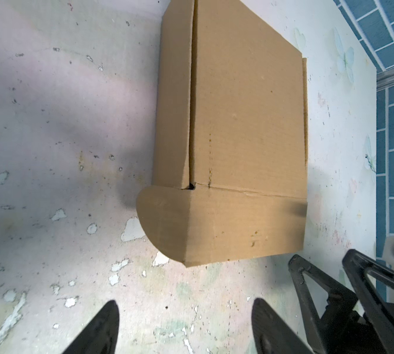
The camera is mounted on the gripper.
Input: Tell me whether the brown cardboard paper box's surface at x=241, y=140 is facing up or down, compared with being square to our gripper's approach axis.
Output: up
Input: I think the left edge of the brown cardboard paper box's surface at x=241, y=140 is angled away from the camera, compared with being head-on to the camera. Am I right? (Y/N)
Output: N
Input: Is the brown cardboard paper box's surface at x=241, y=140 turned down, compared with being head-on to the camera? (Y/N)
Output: N
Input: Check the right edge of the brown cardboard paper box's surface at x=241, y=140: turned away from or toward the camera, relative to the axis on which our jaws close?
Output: away from the camera
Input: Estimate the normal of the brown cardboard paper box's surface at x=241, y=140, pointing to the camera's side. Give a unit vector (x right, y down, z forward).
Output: (0.59, -0.10, -0.80)
